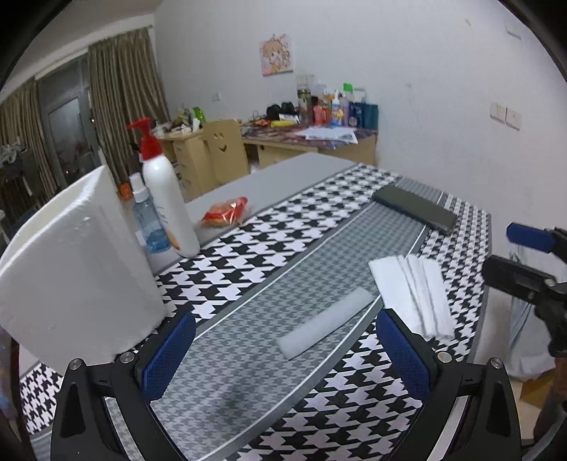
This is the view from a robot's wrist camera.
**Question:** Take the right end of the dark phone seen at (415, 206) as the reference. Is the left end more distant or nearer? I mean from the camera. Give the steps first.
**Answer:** Ends: left (374, 188); right (454, 227)
Axis, right to left (right, down, forward): [-0.63, -0.42, 0.65]
Result: More distant.

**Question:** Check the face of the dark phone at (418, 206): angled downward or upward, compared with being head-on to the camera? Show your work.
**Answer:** Normal (right, down, forward): [-0.09, -0.80, -0.60]
Result: Up.

